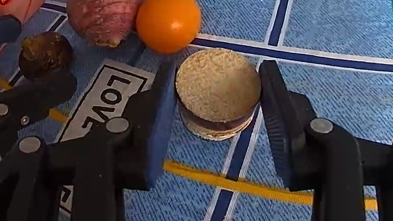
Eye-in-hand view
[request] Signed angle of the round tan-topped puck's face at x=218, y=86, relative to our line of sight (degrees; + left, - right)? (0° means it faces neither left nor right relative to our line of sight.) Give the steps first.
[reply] Normal (right, down, forward): x=-0.08, y=-0.28, z=-0.96
Result: 1
